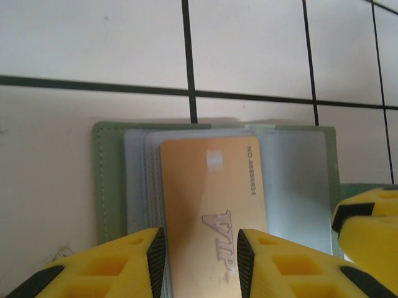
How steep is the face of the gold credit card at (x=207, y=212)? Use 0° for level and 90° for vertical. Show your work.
Normal (right, down, forward): (0.47, -0.11, -0.88)
Up: (0.48, -0.09, -0.87)
Result: 2°

